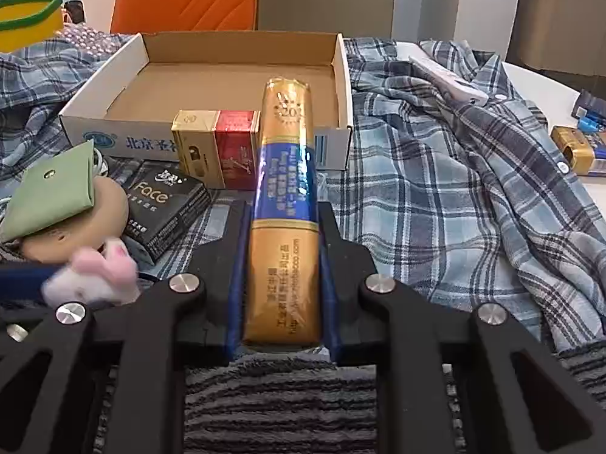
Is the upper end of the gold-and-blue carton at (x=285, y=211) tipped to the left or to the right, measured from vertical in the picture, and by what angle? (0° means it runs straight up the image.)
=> right by 1 degree
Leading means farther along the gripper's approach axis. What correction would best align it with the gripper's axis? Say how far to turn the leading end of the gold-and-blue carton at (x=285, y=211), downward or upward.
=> turn it down by 37 degrees
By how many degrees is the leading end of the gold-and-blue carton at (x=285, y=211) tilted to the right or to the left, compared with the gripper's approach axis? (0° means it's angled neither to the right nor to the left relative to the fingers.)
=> right by 2 degrees
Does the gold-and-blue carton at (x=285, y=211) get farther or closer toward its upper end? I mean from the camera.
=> farther
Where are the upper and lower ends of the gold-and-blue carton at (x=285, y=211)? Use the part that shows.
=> (x=287, y=78) and (x=283, y=344)
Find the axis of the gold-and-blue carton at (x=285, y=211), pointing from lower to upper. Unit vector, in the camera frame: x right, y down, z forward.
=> [-0.01, -0.93, 0.37]
